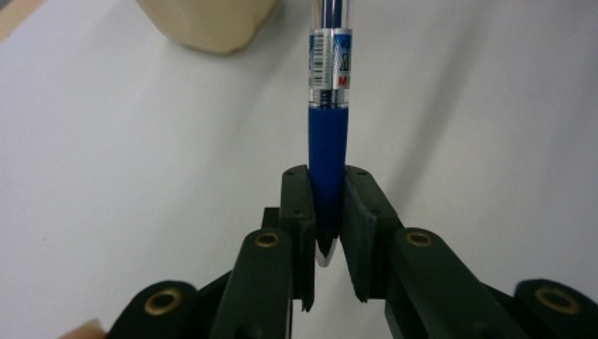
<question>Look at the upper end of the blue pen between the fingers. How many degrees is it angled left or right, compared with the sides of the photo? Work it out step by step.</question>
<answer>Ends: upper <331, 0>; lower <327, 265>
Result: 1 deg right</answer>
